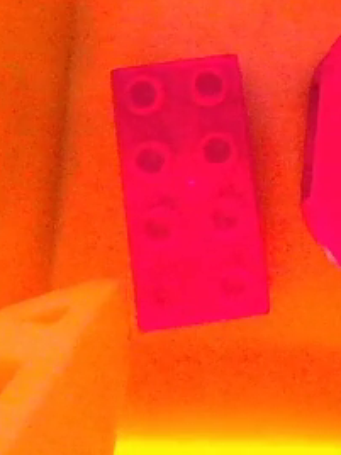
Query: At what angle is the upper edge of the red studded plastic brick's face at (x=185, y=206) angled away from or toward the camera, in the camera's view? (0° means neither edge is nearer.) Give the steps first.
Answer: Normal (right, down, forward): [-0.10, 0.11, -0.99]
Result: toward the camera by 4 degrees
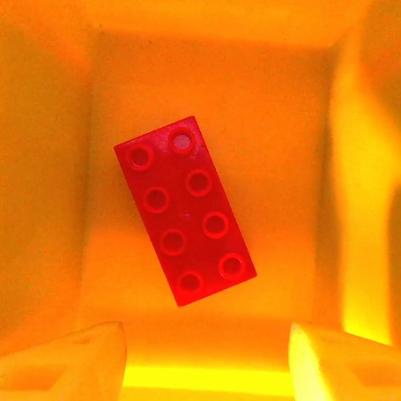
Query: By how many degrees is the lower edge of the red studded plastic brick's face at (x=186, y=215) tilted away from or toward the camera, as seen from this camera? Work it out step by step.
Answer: Normal (right, down, forward): [0.07, 0.00, -1.00]
Result: away from the camera by 2 degrees
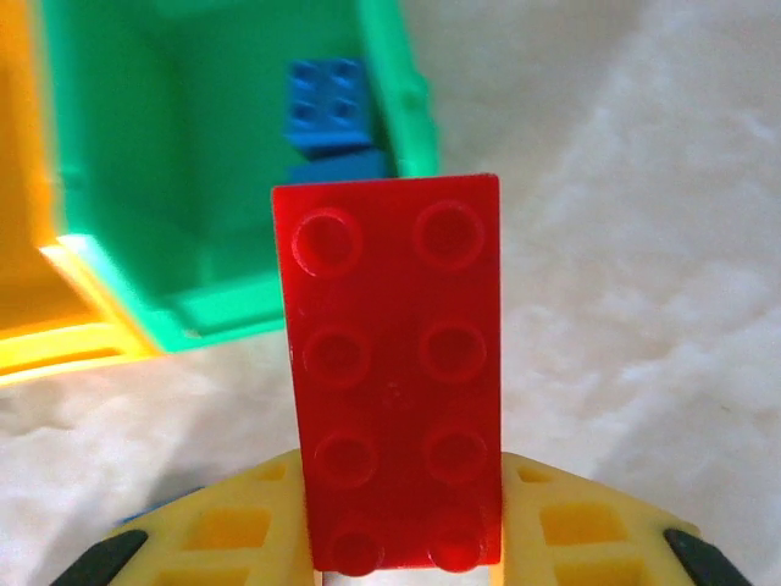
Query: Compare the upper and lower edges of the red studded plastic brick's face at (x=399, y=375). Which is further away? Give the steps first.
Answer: Normal (right, down, forward): [-0.01, 0.18, -0.98]
Result: the lower edge
